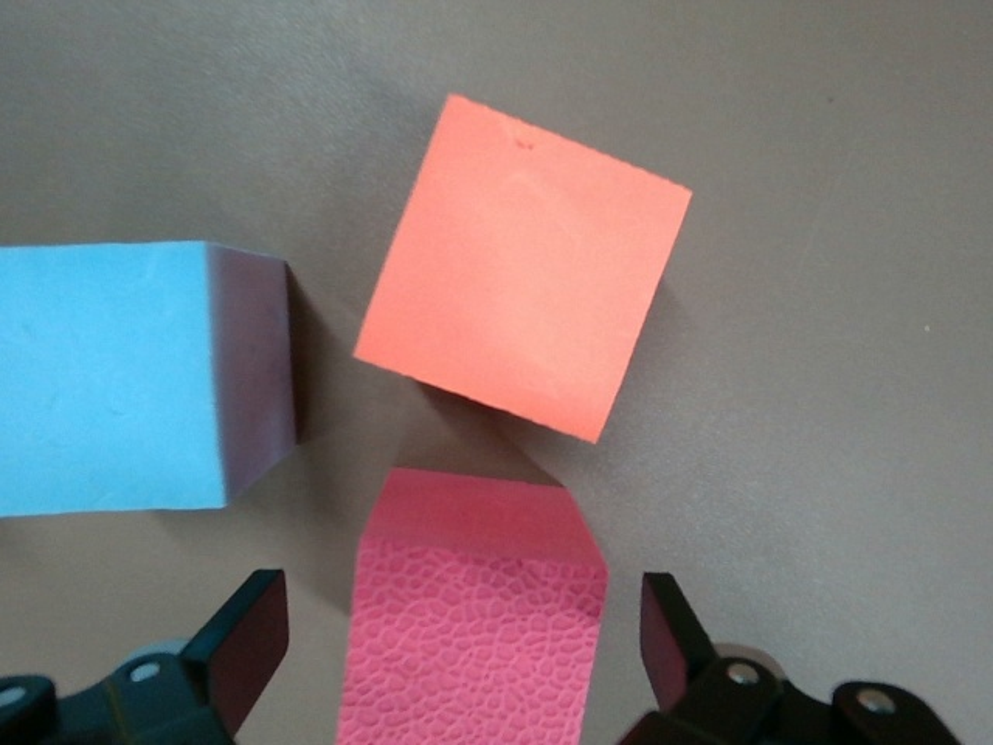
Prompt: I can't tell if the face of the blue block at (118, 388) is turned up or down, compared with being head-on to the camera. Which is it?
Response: Down

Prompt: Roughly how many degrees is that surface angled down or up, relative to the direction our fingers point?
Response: 2° down

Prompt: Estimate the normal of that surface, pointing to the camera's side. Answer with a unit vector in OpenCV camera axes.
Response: x=0.05, y=0.11, z=-0.99

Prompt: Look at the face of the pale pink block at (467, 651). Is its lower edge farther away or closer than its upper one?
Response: Farther away

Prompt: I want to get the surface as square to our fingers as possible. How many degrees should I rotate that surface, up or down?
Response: Turn it 2° up

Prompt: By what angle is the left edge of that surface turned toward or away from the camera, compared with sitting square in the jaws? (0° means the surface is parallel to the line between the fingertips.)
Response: 3° toward

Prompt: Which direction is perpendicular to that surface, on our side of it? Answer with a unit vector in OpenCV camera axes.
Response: x=0.04, y=0.11, z=-0.99

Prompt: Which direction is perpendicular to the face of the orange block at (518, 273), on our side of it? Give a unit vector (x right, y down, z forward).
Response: x=0.04, y=0.11, z=-0.99

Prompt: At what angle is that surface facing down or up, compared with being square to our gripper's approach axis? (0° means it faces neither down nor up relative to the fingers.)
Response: 2° down

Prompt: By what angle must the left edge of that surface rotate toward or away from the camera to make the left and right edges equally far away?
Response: Turn it 5° away from the camera

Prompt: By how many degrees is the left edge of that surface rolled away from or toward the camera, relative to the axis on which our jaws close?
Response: 3° toward

